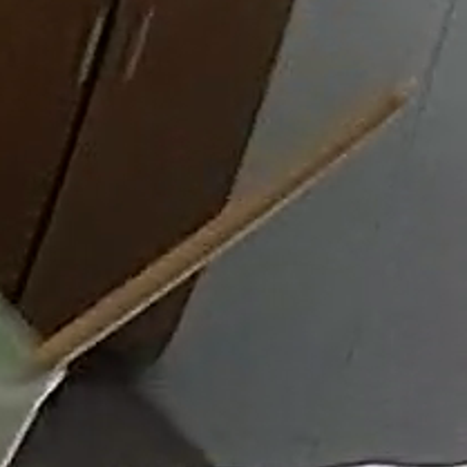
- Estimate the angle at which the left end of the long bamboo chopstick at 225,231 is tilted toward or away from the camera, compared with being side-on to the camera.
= Away by 5°
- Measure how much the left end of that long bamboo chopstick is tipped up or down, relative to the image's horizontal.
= Down by 36°
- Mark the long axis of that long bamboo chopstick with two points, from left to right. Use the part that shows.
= 31,367 and 410,88
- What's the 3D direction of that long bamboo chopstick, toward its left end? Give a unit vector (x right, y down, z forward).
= x=-0.83, y=0.55, z=0.07
